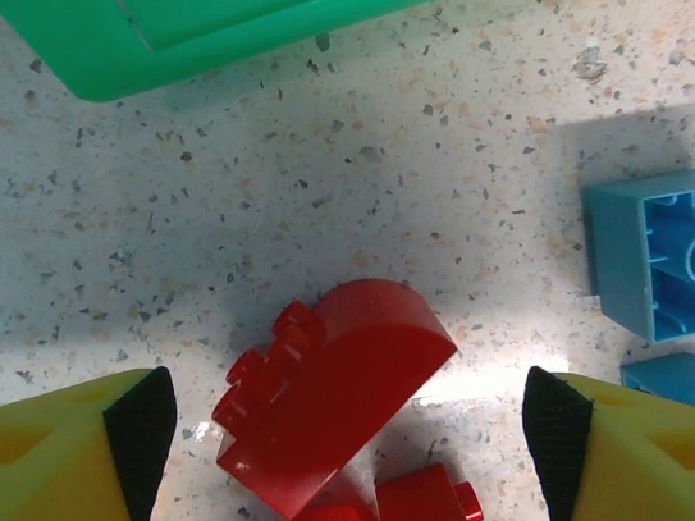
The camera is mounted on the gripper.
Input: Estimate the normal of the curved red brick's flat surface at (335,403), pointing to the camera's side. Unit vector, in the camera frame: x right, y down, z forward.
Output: x=0.00, y=0.24, z=-0.97
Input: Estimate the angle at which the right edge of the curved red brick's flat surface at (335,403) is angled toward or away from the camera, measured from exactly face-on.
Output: toward by 2°
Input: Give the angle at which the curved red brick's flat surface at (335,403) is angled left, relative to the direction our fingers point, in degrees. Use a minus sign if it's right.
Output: -1
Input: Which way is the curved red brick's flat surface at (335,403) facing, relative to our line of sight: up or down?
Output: down
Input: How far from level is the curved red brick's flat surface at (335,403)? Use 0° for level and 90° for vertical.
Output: 4°
